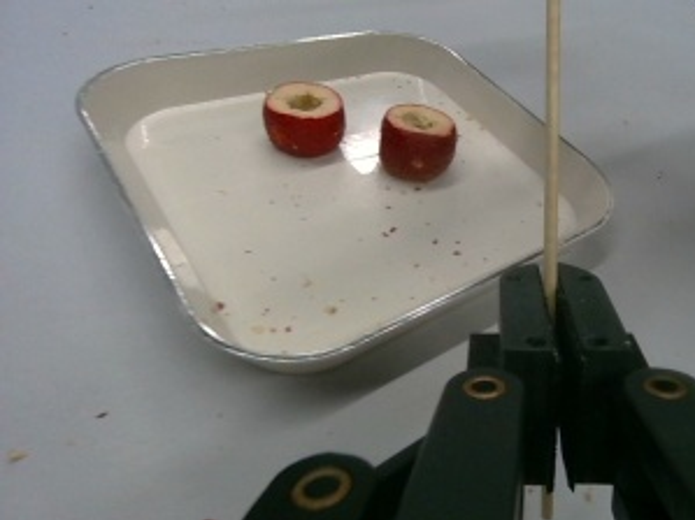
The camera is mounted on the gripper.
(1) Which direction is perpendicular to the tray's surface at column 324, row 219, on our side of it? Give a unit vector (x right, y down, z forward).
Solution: (0.00, -0.67, -0.74)
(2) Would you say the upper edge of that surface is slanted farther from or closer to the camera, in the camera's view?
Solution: Farther from the camera
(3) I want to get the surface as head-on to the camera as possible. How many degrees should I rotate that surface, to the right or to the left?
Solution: Turn it 2 degrees to the right
